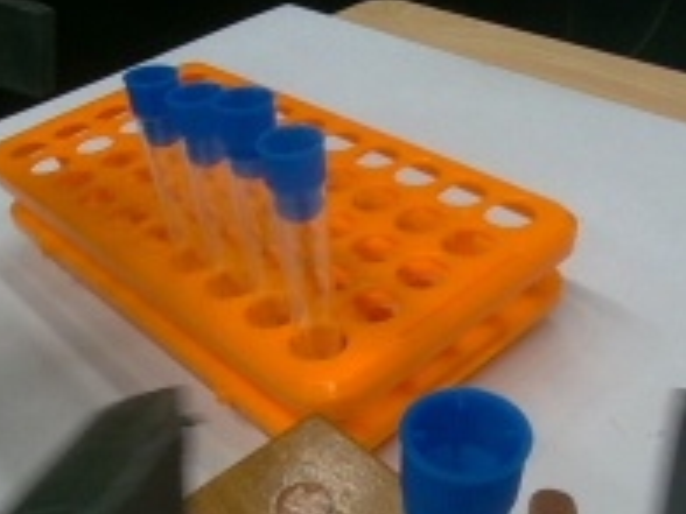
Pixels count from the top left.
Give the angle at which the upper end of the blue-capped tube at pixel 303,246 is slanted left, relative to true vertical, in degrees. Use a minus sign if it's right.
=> -2
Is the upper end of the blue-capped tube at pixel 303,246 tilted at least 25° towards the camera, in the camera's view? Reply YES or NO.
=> YES
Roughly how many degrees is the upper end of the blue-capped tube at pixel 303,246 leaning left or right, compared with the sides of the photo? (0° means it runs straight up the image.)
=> left by 7°
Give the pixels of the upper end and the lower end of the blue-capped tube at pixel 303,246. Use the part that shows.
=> 288,126 and 317,359
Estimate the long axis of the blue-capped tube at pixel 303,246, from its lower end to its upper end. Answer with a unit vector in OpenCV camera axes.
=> x=-0.06, y=-0.78, z=-0.62
